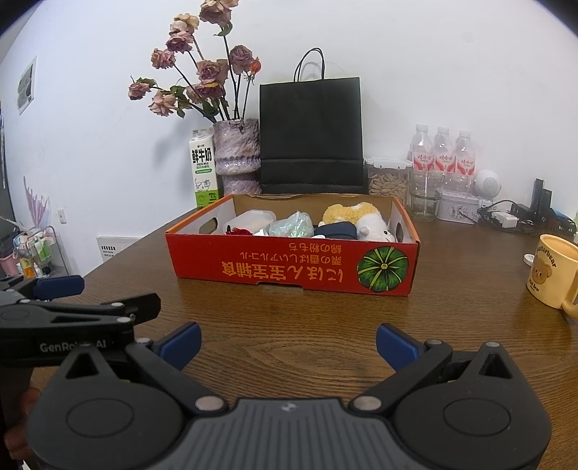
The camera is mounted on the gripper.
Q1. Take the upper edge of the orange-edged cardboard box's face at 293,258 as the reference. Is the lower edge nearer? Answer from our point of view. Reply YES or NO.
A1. NO

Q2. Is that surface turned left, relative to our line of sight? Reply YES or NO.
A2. YES

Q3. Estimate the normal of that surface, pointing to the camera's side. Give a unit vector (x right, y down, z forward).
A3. (-0.23, 0.41, -0.88)

